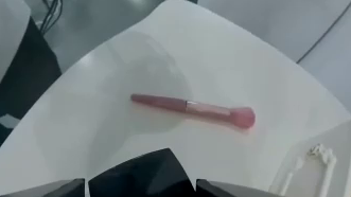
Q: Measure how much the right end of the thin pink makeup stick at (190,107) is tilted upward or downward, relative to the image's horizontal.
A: 11° down.
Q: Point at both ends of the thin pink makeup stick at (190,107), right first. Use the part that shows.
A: (255,120) and (130,96)
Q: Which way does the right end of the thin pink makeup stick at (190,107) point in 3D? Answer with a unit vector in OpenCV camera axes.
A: [0.98, 0.19, 0.05]
